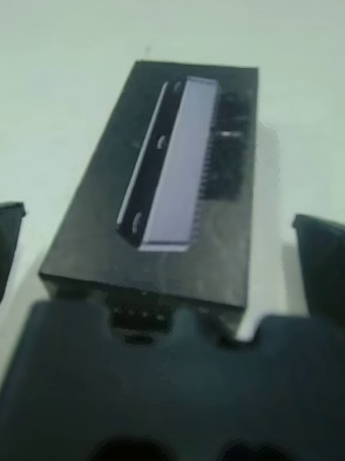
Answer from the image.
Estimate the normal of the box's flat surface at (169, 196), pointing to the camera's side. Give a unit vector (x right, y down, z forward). [0.02, -0.63, -0.78]
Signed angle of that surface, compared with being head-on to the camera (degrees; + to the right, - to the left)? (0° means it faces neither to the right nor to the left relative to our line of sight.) 1
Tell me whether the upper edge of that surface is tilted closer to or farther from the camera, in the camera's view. farther
